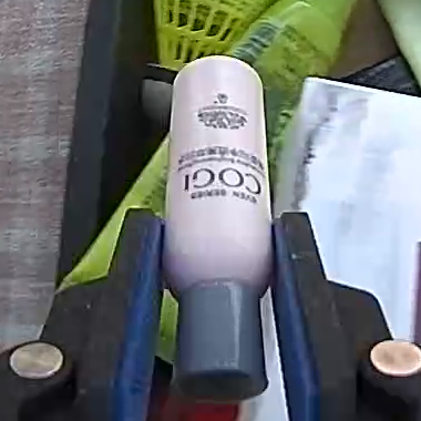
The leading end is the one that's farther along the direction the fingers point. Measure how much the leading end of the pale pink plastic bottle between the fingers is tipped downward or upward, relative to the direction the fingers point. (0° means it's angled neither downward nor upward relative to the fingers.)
38° up
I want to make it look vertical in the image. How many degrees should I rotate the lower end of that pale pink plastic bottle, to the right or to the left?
Turn it 1° right
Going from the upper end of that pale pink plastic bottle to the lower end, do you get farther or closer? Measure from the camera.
Closer
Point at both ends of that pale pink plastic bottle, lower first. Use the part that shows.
(x=214, y=403) and (x=222, y=55)
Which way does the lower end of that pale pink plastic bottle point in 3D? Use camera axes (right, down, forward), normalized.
x=-0.03, y=0.91, z=-0.40
